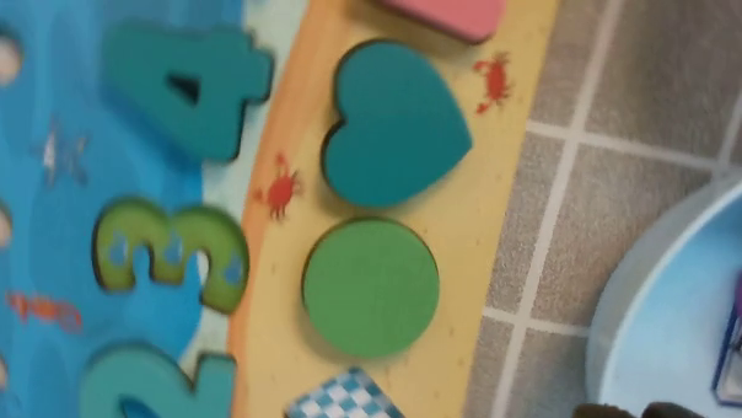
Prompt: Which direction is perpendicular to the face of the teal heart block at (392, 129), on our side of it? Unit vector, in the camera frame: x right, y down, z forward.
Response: x=-0.01, y=0.12, z=-0.99

